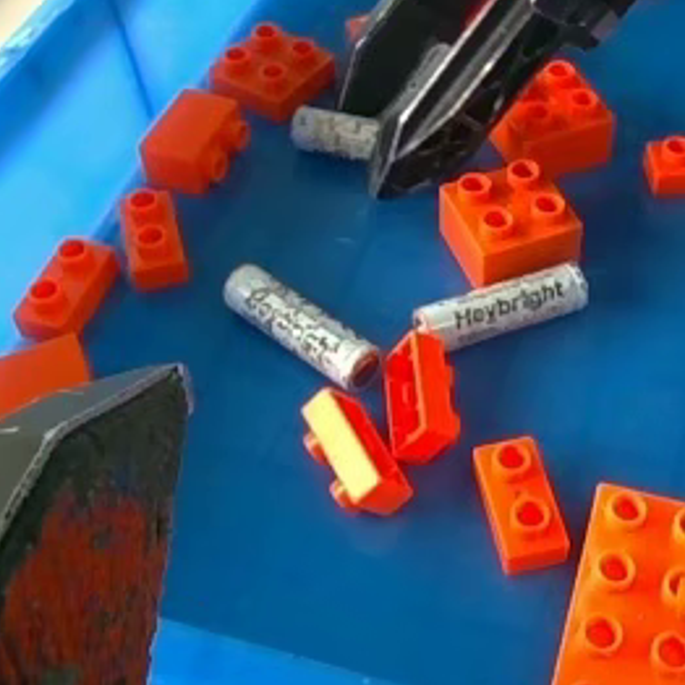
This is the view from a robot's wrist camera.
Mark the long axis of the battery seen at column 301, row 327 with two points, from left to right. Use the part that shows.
column 229, row 276 and column 372, row 376
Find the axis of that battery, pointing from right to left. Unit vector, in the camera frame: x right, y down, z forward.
[-0.72, -0.51, 0.47]
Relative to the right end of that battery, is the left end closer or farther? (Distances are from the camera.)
Farther
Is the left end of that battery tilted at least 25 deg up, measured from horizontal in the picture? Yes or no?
Yes
